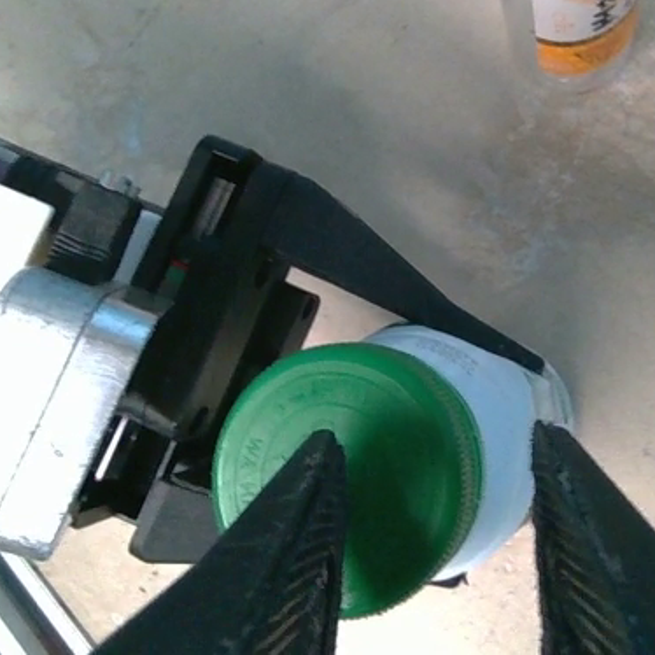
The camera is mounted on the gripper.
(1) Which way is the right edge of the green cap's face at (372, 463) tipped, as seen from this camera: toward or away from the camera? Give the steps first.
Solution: Normal (right, down, forward): x=-0.23, y=-0.08, z=-0.97
Result: toward
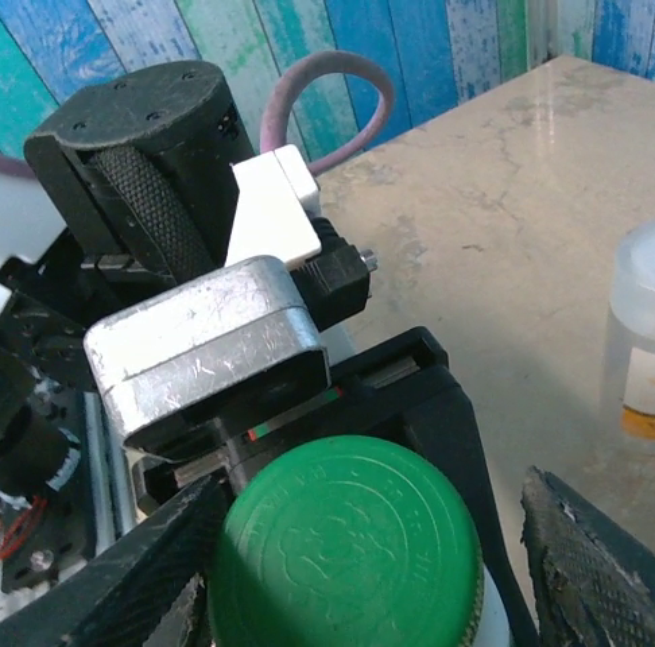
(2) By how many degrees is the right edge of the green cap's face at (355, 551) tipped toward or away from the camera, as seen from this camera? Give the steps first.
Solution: Normal (right, down, forward): x=-0.16, y=-0.58, z=-0.80
Result: 7 degrees toward
